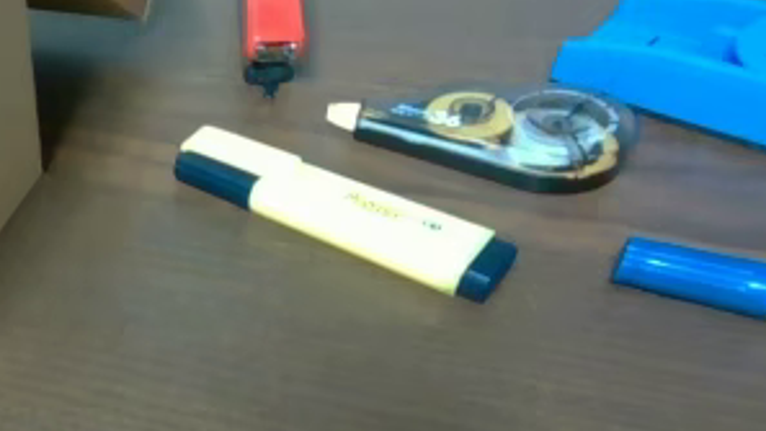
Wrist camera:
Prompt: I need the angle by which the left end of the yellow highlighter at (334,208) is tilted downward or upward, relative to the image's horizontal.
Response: 22 deg up

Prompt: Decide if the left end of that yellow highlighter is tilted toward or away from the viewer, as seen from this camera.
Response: away

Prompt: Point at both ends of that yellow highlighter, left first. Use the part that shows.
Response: (183,145) and (504,278)

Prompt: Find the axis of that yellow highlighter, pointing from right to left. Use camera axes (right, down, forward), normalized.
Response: x=-0.88, y=-0.42, z=0.24

